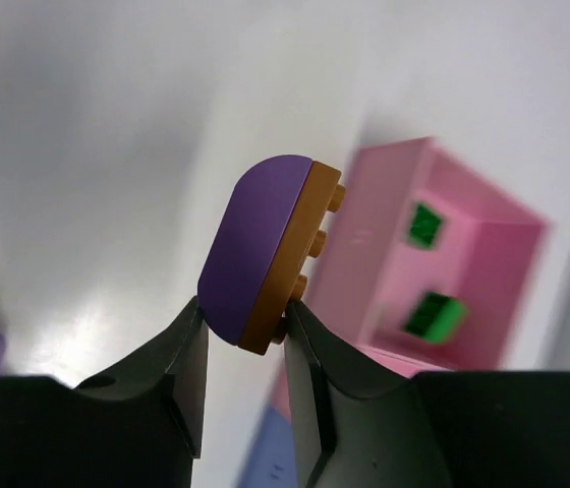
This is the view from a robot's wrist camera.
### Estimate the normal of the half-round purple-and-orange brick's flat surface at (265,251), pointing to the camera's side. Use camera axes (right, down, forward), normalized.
[0.05, 0.04, -1.00]

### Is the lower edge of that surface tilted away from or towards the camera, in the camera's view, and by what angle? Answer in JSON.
{"direction": "away", "degrees": 3}

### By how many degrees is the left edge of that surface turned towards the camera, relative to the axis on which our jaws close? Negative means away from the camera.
-2

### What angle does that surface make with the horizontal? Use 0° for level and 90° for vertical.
28°.

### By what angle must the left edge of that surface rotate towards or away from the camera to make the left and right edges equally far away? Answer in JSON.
{"turn": "none", "degrees": 0}

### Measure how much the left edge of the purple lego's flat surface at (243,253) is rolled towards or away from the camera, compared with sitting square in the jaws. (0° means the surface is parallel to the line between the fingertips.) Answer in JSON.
{"direction": "away", "degrees": 4}

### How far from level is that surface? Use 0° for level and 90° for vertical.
29°.

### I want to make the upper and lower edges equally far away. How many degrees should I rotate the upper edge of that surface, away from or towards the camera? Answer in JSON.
{"turn": "away", "degrees": 3}

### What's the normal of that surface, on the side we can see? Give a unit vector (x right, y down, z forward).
[0.02, 0.03, -1.00]

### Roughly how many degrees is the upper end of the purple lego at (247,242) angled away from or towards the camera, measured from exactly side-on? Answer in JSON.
{"direction": "towards", "degrees": 3}

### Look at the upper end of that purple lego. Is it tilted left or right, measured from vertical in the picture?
Right.

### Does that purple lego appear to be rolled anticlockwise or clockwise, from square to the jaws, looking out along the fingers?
Clockwise.

